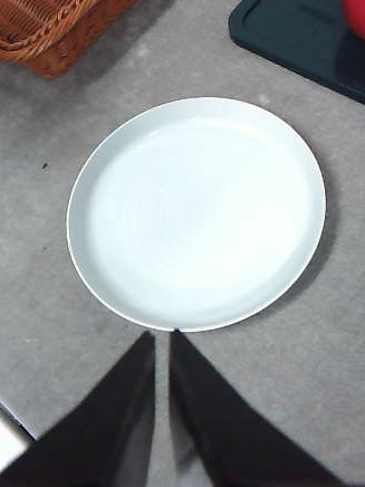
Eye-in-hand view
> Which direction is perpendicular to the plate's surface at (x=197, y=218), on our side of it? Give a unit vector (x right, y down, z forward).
x=-0.19, y=-0.38, z=-0.90
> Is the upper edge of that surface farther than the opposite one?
yes
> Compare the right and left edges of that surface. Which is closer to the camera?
right
